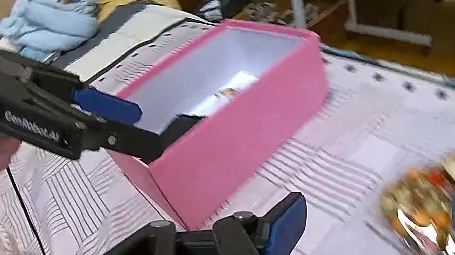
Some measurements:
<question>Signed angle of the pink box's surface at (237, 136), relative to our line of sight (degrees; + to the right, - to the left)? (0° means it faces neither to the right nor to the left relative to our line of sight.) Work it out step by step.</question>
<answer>Normal (right, down, forward): [0.63, 0.26, -0.73]
Result: 43</answer>
